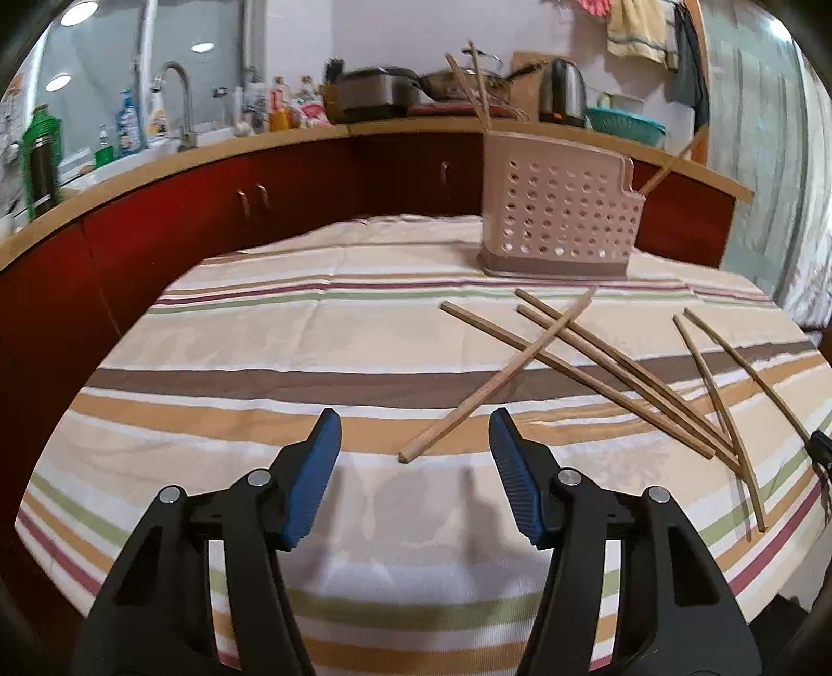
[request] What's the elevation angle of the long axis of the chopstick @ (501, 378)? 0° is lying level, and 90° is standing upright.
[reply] 1°.
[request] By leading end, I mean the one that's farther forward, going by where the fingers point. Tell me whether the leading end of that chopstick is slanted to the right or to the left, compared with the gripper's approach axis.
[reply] Right.
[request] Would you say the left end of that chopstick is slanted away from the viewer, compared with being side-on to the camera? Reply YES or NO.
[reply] NO
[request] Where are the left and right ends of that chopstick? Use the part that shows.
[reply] (399, 460) and (596, 288)
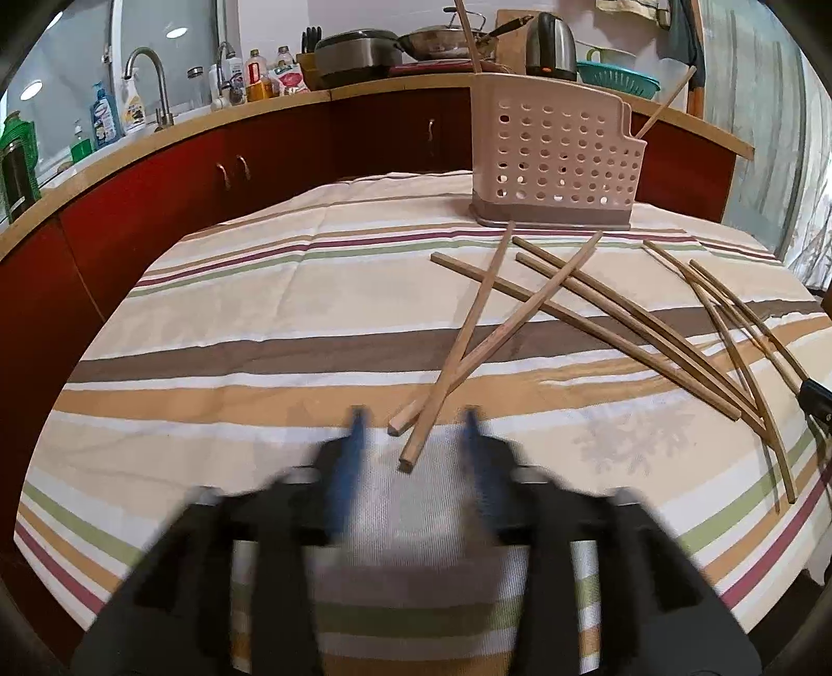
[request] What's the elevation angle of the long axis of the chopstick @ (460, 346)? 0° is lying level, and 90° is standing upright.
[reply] 0°.
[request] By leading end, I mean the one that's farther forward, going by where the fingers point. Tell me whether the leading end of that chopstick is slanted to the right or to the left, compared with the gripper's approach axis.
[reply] Right.
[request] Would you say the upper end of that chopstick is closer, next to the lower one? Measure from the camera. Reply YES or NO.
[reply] NO
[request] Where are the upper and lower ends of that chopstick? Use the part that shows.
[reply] (512, 221) and (402, 469)
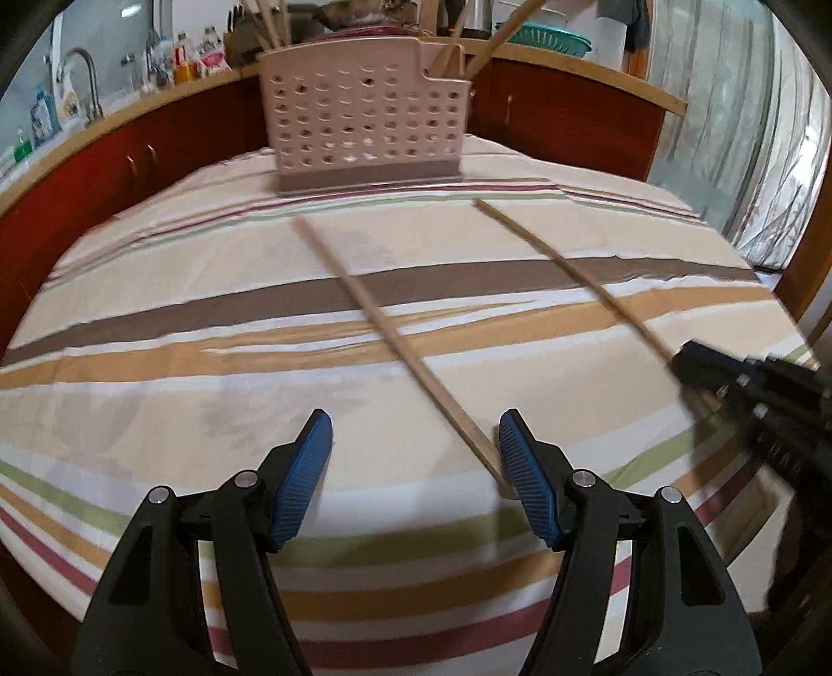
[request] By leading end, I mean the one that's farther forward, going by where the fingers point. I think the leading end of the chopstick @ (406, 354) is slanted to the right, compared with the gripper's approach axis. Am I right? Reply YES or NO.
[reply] NO
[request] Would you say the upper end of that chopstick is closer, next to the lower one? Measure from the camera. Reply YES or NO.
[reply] NO
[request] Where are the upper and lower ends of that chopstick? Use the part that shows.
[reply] (297, 215) and (519, 490)
